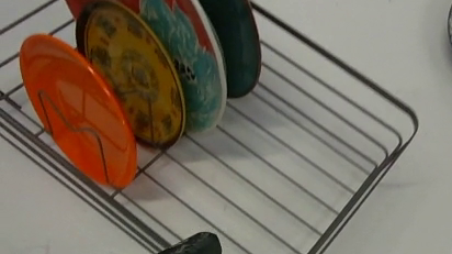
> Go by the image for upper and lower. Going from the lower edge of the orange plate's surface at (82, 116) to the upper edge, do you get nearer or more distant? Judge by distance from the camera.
Nearer
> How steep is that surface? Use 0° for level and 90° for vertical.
66°
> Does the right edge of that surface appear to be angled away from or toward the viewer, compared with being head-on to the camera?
Toward
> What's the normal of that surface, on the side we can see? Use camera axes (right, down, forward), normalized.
(-0.65, 0.38, -0.66)
